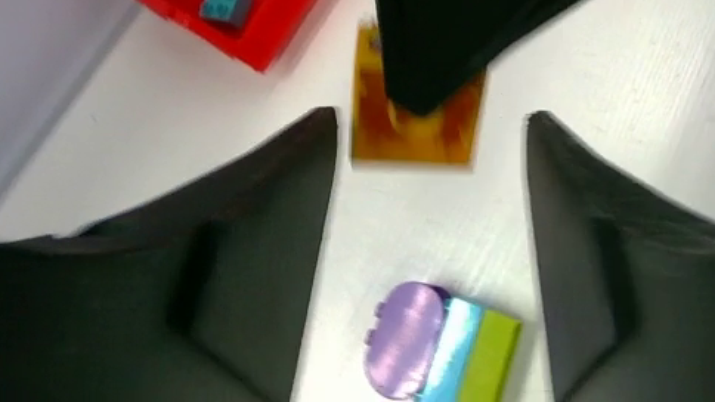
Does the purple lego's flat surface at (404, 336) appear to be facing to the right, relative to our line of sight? No
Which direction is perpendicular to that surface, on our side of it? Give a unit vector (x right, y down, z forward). [-0.41, -0.18, -0.89]
